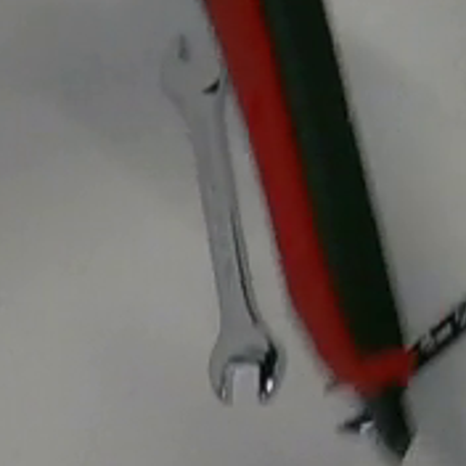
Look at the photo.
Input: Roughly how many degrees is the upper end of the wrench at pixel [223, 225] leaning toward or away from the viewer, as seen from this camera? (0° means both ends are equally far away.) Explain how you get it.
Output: Ends: upper [191, 35]; lower [253, 403]
Axis, lower to upper (right, down, forward): x=-0.16, y=-0.88, z=0.46
Result: 29 degrees away from the viewer
